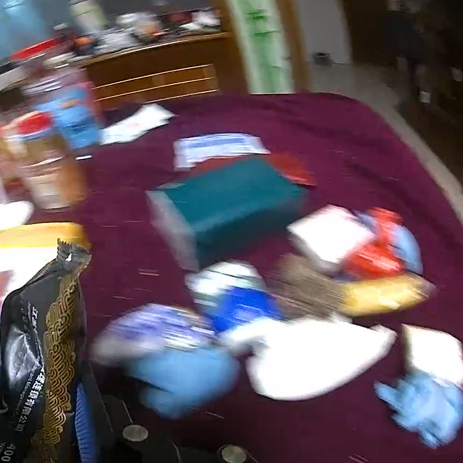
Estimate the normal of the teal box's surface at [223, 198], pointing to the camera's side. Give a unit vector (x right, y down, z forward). x=0.03, y=-0.73, z=-0.68
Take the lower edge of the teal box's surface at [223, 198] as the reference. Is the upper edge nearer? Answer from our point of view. no
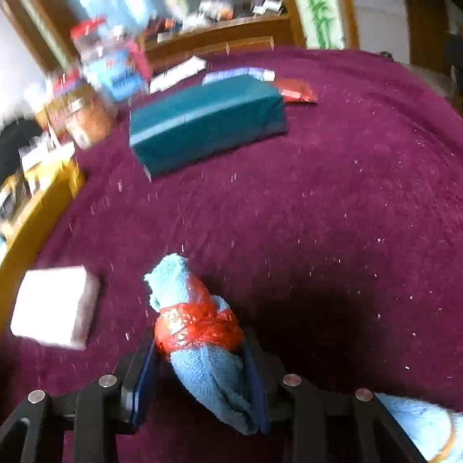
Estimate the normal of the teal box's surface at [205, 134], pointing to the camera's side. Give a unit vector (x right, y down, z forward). x=0.27, y=0.70, z=-0.66
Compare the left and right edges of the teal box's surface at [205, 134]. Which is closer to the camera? left
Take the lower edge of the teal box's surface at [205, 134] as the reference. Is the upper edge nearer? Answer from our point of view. yes
